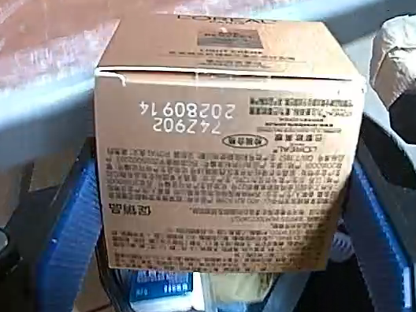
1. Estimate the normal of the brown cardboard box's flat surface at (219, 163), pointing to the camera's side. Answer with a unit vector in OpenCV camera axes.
x=-0.02, y=0.51, z=-0.86
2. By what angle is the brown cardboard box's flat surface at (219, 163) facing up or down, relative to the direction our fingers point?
1 deg down.
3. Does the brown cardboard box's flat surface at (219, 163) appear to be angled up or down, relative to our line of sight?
Down.
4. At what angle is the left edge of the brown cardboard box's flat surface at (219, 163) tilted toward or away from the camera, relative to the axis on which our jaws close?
1 deg away.
